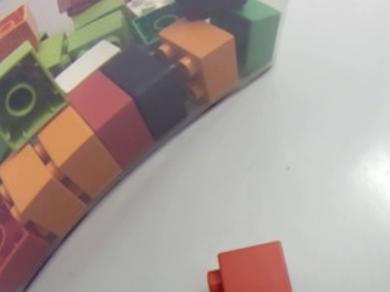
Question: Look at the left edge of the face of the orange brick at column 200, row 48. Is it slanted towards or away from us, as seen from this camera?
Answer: Towards us

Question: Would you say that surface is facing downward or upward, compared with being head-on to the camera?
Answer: Downward

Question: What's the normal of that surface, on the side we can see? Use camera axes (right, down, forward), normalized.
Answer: (0.60, 0.59, -0.53)

